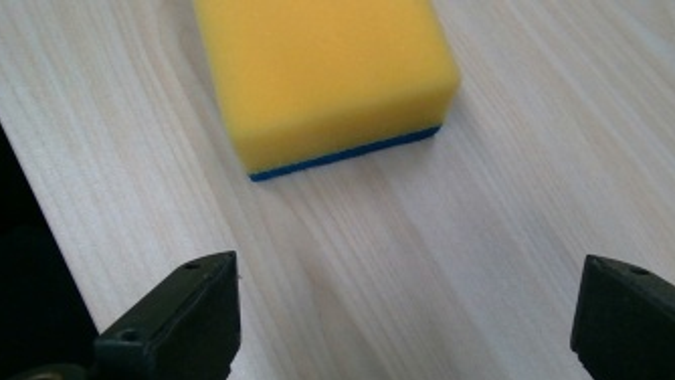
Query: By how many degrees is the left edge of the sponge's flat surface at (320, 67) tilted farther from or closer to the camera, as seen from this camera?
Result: Farther from the camera by 2°
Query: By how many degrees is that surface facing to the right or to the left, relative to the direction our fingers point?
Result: To the right by 3°
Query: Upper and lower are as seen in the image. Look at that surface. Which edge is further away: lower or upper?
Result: The upper edge
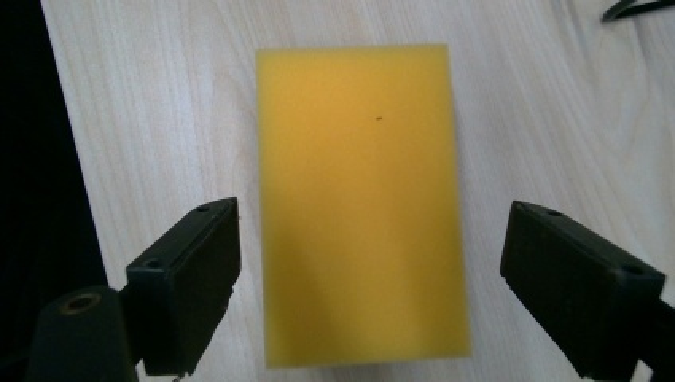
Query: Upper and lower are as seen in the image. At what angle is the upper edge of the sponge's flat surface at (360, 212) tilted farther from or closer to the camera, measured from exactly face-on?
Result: 0°
